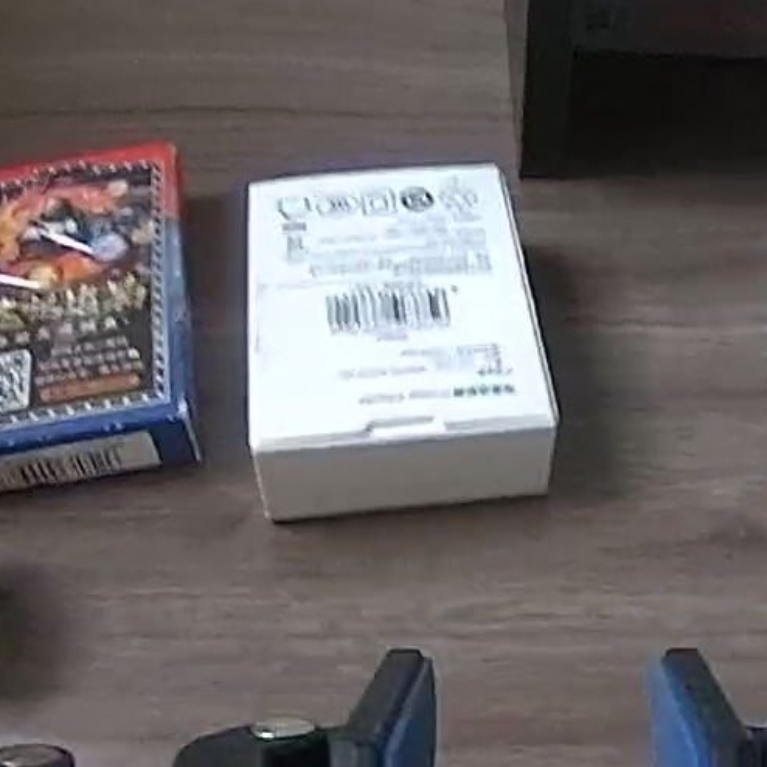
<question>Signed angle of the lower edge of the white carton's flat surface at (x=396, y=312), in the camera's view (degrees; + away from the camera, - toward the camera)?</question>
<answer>-43</answer>
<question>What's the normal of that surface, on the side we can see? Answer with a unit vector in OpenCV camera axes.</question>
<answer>(-0.04, -0.63, -0.78)</answer>
